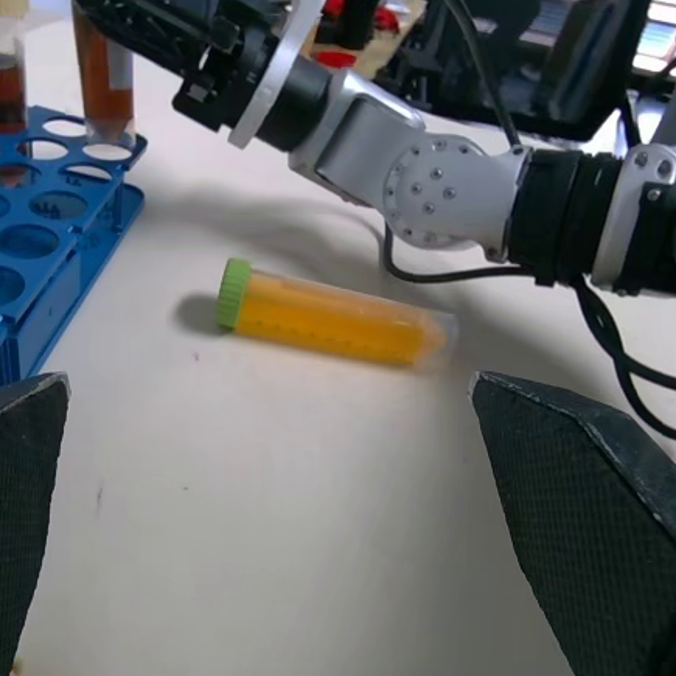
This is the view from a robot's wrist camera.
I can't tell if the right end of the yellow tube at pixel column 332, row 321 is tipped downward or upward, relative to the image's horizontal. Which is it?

Downward.

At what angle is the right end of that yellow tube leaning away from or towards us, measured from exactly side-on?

10 degrees away from us.

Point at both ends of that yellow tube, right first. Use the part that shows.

column 453, row 346 and column 218, row 297

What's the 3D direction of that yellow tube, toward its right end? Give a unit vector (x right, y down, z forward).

(0.96, 0.21, 0.18)

